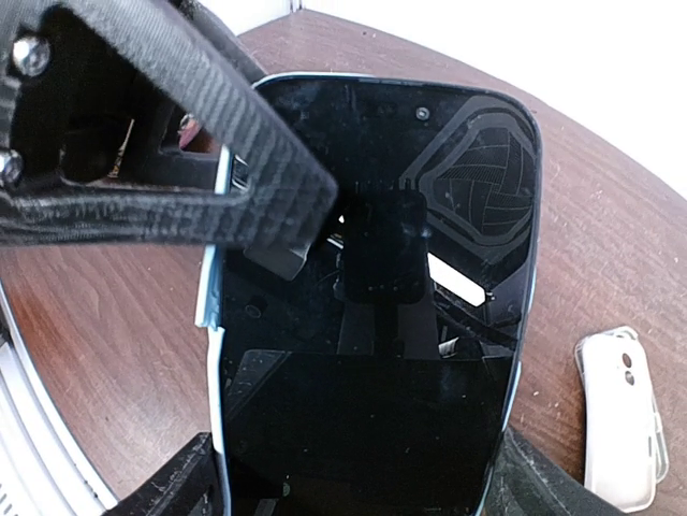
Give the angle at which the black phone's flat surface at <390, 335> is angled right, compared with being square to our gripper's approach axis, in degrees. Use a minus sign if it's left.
-1
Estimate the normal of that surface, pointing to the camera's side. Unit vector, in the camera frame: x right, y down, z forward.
(-0.05, 0.03, -1.00)
